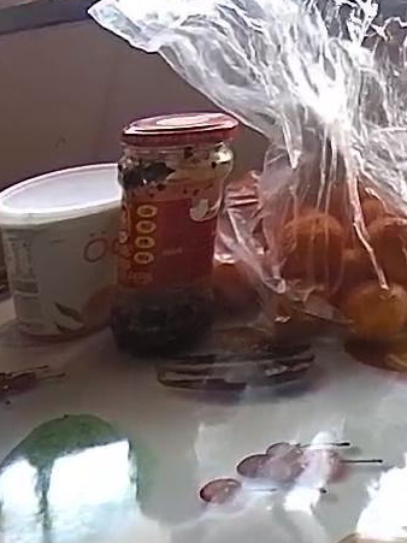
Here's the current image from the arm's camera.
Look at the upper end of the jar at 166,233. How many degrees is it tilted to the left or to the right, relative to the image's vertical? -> 6 deg right
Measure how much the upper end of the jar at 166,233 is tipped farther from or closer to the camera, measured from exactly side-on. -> 18 deg closer
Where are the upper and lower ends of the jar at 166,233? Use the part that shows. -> 183,112 and 159,354
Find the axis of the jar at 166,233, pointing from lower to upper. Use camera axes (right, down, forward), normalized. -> (0.02, -0.93, -0.36)
